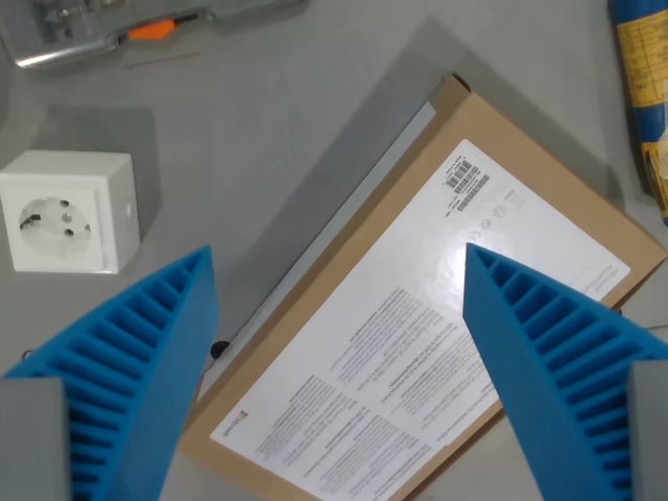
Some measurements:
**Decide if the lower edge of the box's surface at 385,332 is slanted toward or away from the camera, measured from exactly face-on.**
Away from the camera.

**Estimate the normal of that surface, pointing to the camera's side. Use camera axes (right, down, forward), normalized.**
[0.00, 0.41, -0.91]

